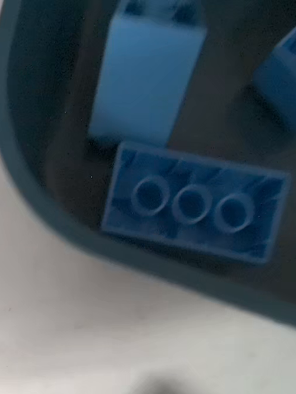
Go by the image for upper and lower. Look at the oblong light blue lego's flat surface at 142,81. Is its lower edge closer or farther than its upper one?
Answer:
farther
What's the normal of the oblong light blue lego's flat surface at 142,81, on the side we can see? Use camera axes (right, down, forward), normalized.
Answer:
(0.03, 0.51, -0.86)
